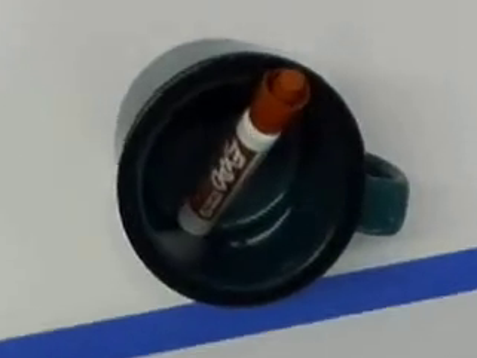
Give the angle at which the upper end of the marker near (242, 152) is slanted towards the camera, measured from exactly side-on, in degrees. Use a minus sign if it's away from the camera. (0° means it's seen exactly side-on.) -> 49
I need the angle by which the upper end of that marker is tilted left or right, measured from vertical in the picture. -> 35 degrees right.
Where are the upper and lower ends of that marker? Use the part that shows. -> (299, 70) and (186, 231)
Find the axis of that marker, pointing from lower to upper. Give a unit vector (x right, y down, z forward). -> (0.39, -0.52, -0.76)
